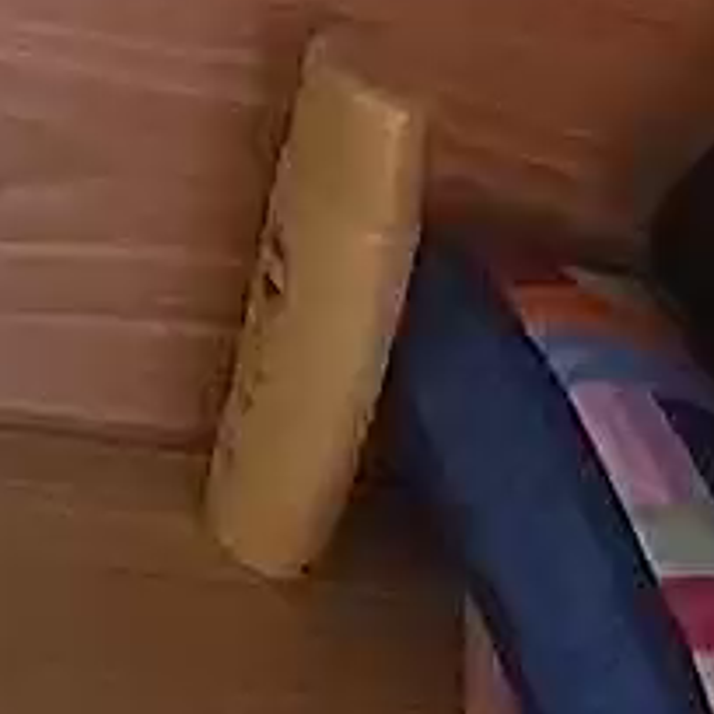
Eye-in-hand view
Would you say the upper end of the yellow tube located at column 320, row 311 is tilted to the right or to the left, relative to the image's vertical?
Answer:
Right.
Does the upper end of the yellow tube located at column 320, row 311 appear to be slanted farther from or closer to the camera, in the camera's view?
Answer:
Closer.
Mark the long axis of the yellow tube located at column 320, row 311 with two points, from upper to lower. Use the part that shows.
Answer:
column 374, row 44 and column 253, row 575
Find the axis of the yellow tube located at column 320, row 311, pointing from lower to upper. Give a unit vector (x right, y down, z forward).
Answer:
(0.25, -0.88, -0.40)
